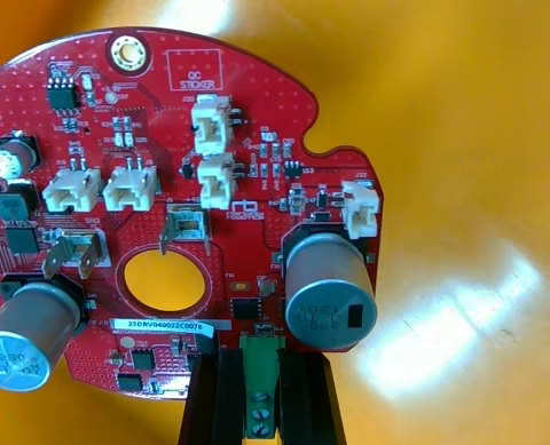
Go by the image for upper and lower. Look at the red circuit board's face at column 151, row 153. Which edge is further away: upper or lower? The lower edge.
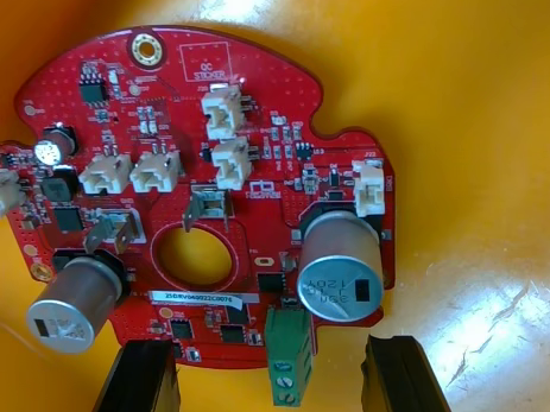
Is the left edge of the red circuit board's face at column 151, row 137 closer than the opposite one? No.
